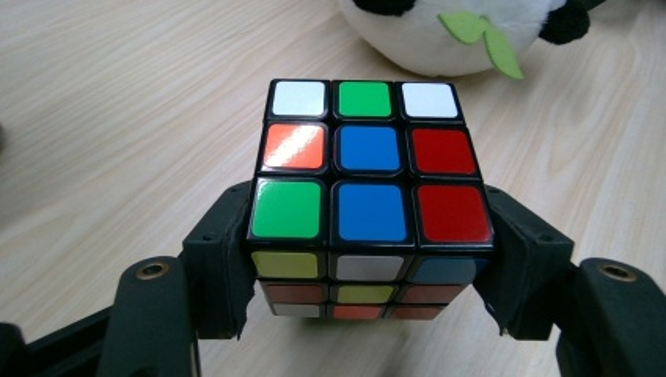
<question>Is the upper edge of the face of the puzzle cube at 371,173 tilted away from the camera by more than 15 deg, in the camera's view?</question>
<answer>Yep.</answer>
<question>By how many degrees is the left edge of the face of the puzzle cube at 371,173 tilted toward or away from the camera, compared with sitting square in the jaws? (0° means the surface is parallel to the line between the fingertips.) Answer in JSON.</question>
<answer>{"direction": "none", "degrees": 0}</answer>
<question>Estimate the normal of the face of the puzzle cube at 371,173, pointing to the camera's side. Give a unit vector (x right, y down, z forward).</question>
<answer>[0.01, -0.50, -0.87]</answer>
